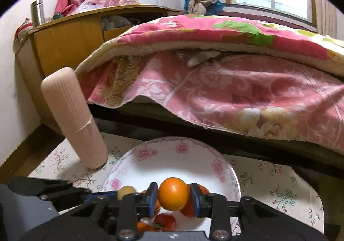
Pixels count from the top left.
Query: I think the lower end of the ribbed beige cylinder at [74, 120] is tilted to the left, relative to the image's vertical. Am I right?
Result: no
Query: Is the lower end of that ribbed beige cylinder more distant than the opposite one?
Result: yes
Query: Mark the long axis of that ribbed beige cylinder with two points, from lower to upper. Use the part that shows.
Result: [100, 166] and [54, 72]
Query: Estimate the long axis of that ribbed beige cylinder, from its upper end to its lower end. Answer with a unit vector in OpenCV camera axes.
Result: (0.10, 0.82, 0.56)
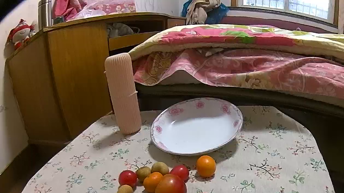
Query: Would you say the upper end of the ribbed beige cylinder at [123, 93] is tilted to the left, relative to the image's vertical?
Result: yes
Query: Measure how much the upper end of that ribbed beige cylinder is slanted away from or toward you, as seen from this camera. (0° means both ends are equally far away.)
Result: toward me by 16°
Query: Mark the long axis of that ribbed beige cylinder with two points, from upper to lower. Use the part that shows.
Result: [118, 54] and [131, 133]
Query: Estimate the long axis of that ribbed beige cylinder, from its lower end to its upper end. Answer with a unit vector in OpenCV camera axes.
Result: (-0.09, -0.94, -0.32)
